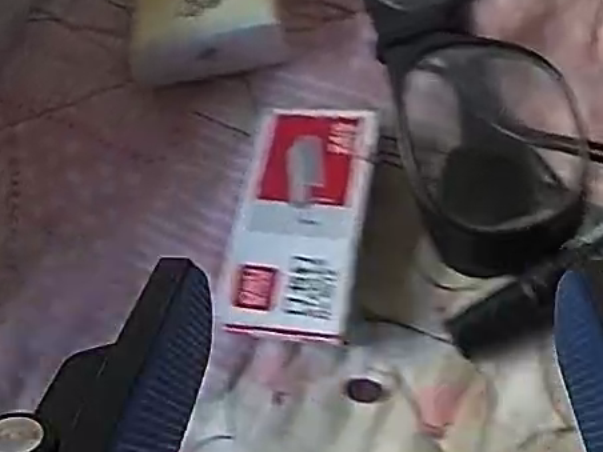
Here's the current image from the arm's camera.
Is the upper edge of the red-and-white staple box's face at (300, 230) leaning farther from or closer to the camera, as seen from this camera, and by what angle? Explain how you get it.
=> Normal (right, down, forward): (-0.28, -0.37, -0.89)
Result: 22 degrees farther
